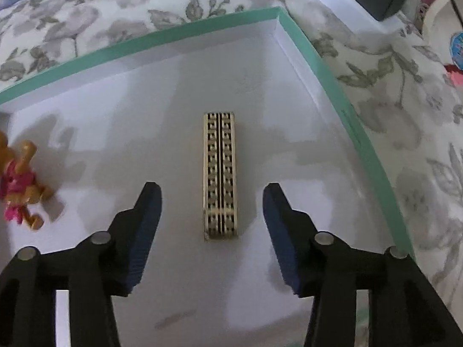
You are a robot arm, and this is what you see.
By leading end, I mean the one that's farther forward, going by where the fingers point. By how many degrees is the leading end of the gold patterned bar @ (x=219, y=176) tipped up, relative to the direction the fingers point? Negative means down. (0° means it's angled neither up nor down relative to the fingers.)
48
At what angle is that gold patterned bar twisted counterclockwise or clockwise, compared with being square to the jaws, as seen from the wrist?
Clockwise by 1°
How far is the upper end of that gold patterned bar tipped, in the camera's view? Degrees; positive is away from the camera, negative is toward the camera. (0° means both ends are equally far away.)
16
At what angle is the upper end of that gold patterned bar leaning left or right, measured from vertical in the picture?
0°
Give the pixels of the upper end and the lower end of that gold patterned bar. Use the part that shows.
(x=219, y=112) and (x=220, y=239)
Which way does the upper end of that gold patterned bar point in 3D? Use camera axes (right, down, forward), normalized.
x=-0.02, y=-0.96, z=0.27
